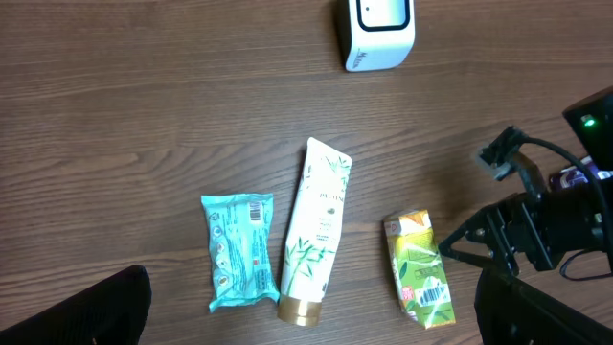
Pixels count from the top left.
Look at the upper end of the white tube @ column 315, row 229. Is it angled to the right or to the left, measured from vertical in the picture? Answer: Right
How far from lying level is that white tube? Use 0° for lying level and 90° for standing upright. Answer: 3 degrees
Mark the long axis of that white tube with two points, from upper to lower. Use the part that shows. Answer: column 331, row 141 and column 296, row 324
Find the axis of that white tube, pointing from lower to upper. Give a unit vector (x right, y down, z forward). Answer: [0.20, -0.94, 0.27]
